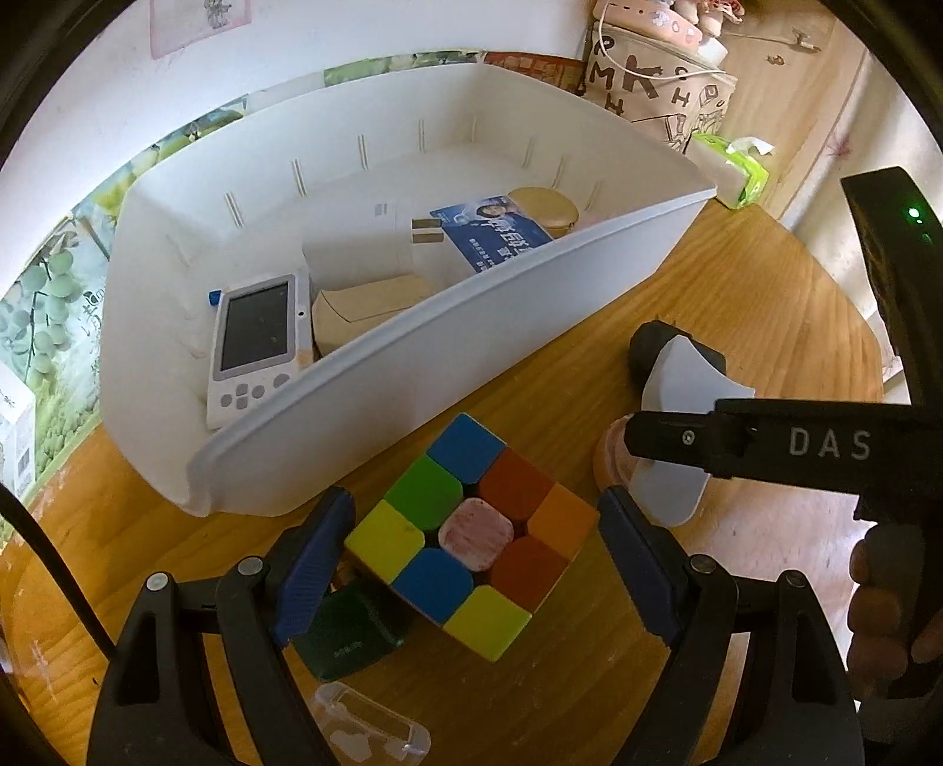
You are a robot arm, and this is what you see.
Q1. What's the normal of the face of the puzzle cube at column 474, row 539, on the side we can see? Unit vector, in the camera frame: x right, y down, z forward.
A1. (0.08, -0.49, -0.87)

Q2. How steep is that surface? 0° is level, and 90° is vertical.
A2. 1°

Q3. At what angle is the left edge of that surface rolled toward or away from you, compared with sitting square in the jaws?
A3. 4° toward

